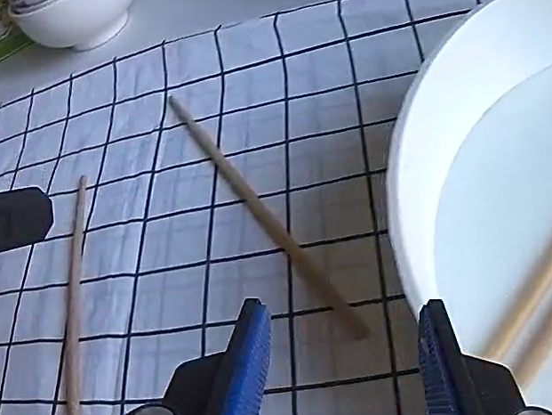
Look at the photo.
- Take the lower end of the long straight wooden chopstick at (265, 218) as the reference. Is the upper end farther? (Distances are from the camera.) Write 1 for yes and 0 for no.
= 1
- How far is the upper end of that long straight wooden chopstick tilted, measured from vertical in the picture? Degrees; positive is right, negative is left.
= -39
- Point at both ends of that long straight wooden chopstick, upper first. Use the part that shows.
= (169, 97) and (365, 336)
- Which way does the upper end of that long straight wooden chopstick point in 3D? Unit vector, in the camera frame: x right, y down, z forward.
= (-0.51, -0.59, 0.63)
